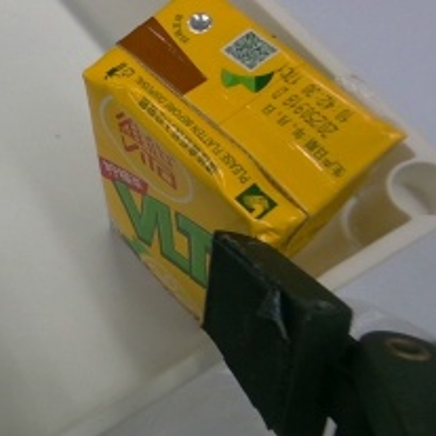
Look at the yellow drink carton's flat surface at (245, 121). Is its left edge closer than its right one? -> yes
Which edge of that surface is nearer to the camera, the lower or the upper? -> lower
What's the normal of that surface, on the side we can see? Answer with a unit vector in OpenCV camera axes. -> [0.11, -0.35, -0.93]
